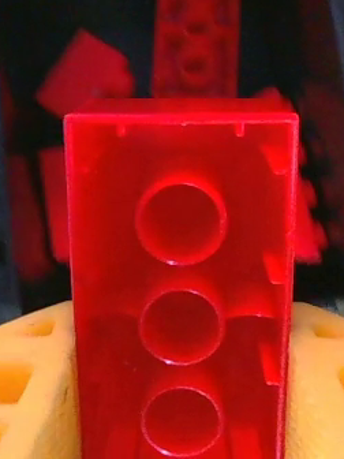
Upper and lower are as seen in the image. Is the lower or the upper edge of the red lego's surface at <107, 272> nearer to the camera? The upper edge
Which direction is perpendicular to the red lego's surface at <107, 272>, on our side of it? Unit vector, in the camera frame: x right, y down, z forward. (0.00, 0.30, -0.96)
